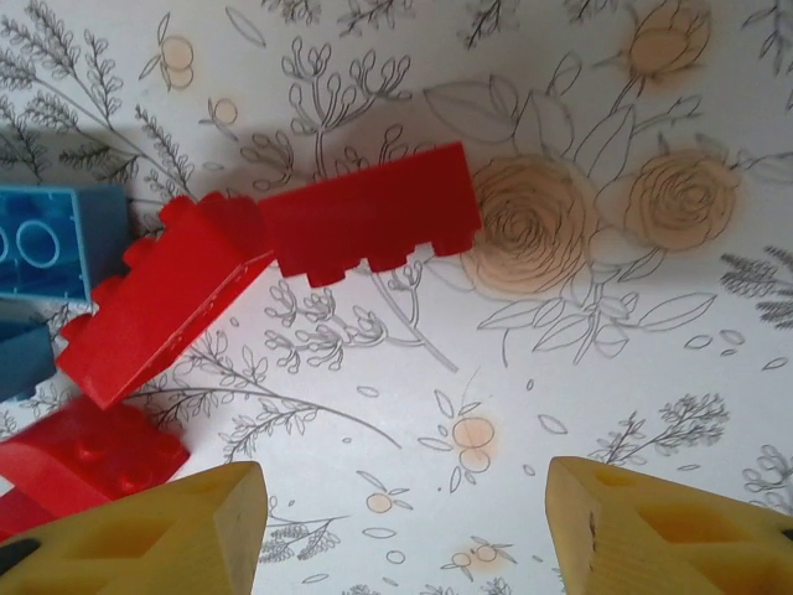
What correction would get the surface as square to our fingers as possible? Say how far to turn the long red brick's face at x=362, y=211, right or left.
turn it 7° right
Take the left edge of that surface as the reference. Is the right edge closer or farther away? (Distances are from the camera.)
closer
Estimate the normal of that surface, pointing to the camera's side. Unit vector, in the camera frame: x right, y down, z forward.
x=-0.13, y=0.29, z=-0.95
